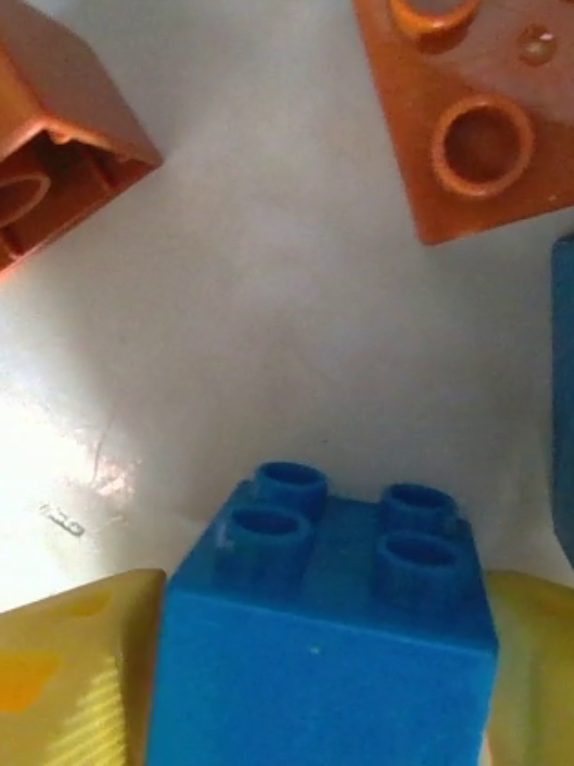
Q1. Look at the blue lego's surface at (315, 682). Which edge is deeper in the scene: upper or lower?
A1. lower

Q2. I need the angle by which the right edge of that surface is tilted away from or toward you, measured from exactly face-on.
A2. 7 degrees toward

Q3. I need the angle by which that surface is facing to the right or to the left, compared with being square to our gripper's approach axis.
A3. 6 degrees left

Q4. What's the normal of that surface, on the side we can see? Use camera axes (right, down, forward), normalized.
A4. x=-0.14, y=0.20, z=-0.97

